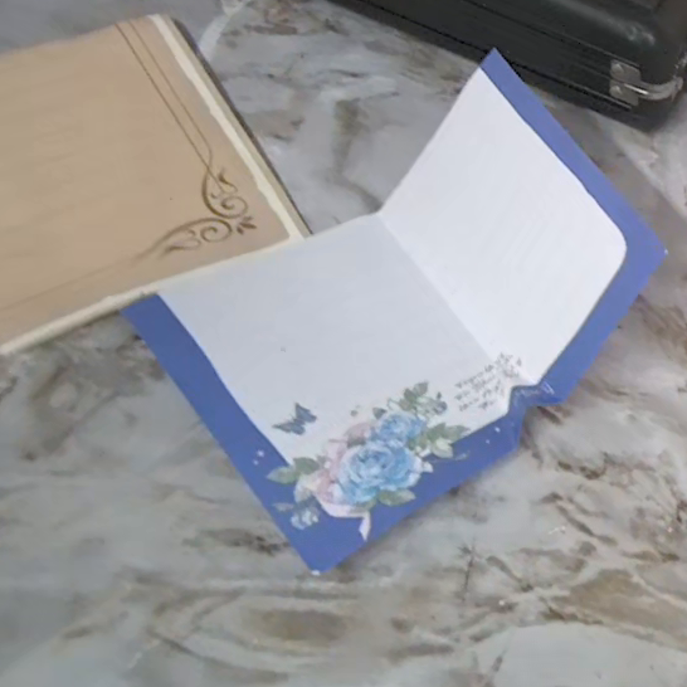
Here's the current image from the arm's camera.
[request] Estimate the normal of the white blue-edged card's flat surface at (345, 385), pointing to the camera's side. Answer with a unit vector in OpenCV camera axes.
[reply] x=-0.08, y=-0.62, z=-0.78
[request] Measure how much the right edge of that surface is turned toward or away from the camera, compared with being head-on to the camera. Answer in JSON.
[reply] {"direction": "toward", "degrees": 6}
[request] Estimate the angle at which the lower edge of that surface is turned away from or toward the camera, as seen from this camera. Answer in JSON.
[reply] {"direction": "toward", "degrees": 36}
